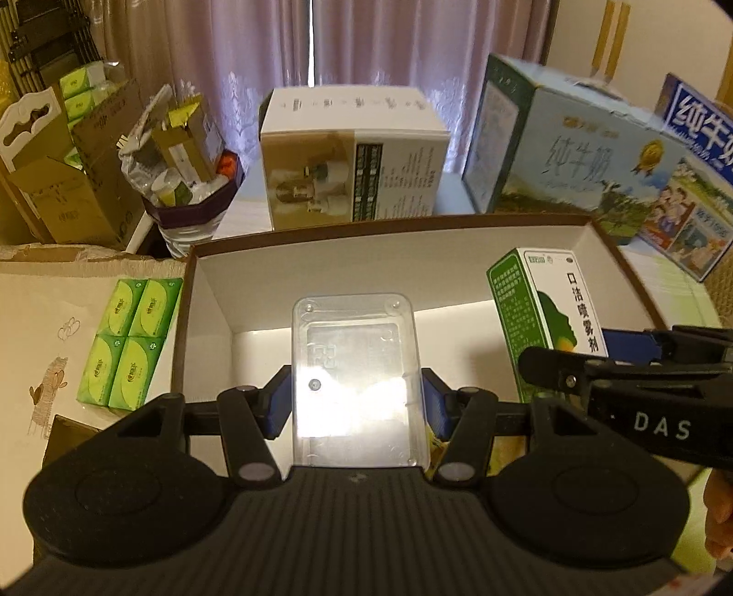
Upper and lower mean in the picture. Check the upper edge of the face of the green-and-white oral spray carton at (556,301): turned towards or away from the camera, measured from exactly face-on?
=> Away.
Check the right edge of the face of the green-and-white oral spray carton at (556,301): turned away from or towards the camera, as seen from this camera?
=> Away.
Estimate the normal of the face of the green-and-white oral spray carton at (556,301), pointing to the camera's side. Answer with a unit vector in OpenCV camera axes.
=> [0.25, -0.39, -0.89]
